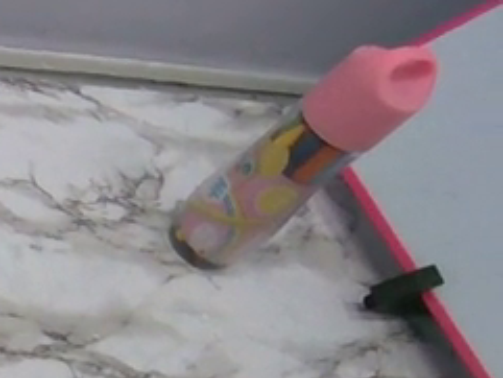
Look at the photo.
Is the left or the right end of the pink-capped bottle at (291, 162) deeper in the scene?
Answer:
Left.
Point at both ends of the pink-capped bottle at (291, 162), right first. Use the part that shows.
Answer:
(423, 46) and (184, 259)
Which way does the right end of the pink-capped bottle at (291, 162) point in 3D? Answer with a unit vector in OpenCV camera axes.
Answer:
[0.61, -0.63, -0.48]
